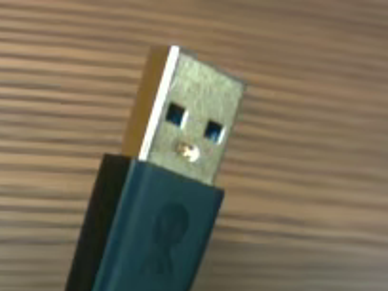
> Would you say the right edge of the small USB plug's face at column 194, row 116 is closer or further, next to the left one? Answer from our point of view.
further
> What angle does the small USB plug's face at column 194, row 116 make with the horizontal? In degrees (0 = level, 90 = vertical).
18 deg
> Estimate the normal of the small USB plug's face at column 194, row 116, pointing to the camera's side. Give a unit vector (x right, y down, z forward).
x=0.40, y=0.00, z=-0.92
